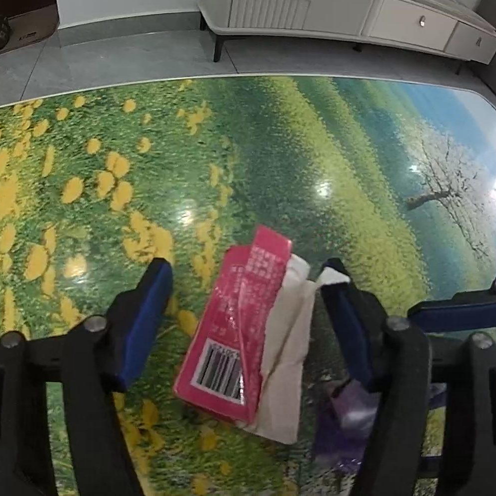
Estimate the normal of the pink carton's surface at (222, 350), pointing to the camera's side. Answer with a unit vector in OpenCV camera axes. (0.00, -0.43, -0.90)
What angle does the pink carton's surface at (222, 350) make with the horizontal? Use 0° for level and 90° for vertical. 8 deg
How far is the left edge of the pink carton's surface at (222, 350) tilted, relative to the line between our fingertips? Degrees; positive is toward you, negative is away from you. -1
